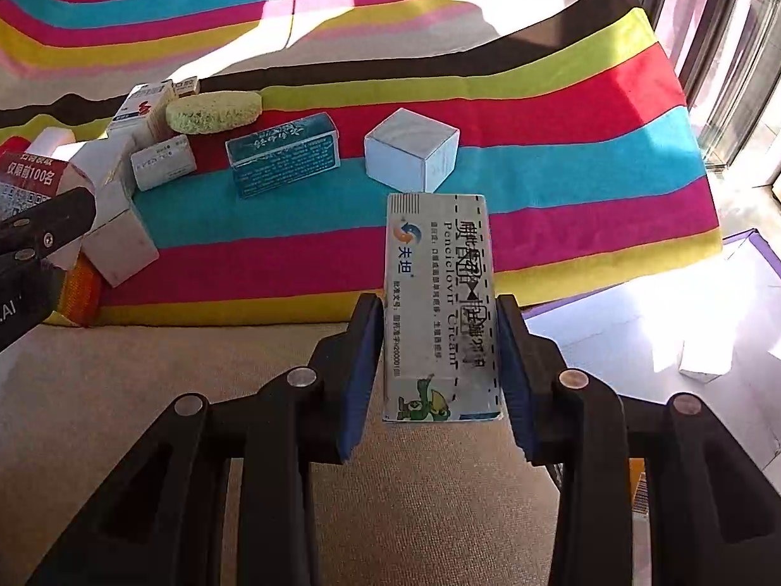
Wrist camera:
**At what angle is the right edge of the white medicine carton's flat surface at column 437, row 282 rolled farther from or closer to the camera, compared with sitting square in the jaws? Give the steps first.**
Normal (right, down, forward): [-0.05, -0.31, -0.95]
Line between the fingertips: [0.99, 0.02, -0.11]
Result: 3 degrees farther

